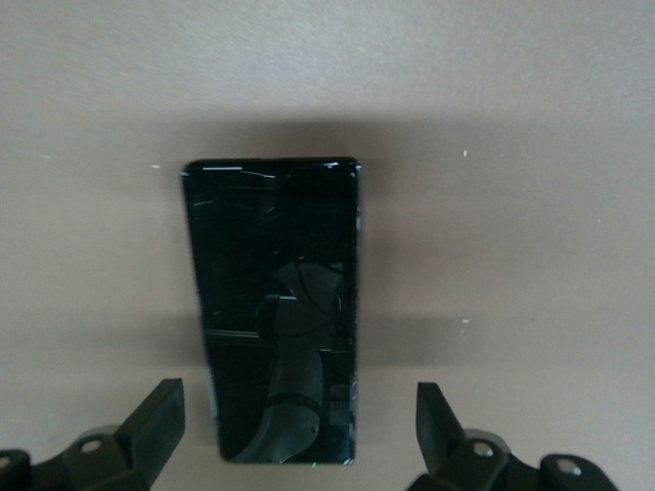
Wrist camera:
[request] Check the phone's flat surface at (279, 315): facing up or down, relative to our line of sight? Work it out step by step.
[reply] Normal (right, down, forward): x=-0.02, y=0.33, z=-0.94
Result: down
